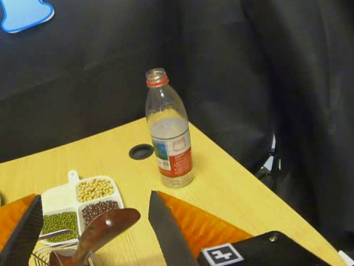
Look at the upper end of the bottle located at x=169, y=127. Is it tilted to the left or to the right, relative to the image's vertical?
Left
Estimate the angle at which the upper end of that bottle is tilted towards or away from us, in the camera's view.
27° towards
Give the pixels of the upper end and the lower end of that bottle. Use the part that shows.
x=154, y=68 and x=180, y=187
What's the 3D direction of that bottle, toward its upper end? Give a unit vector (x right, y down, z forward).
(-0.17, -0.88, -0.44)
